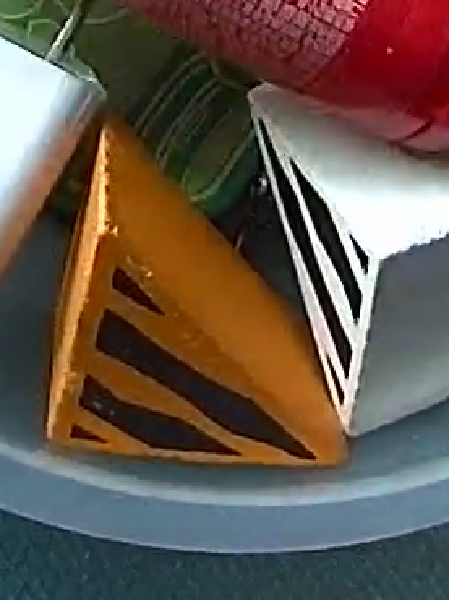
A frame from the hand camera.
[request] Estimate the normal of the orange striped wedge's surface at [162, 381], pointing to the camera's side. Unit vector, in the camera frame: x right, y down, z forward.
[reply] x=0.11, y=0.65, z=-0.76
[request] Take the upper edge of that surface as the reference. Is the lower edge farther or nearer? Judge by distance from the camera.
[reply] Farther.
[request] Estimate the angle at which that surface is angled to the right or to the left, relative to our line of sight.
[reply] To the right by 4°.
